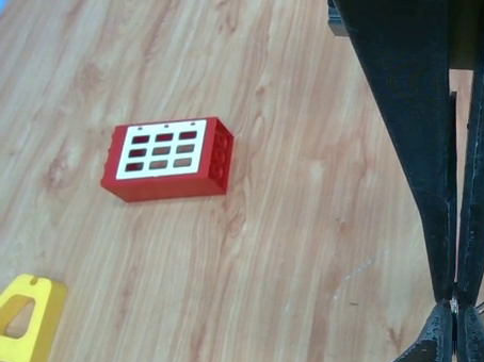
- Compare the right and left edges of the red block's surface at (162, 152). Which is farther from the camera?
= Left.
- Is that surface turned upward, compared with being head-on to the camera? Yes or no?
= Yes.
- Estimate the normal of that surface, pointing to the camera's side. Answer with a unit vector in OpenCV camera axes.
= [-0.44, -0.47, -0.77]
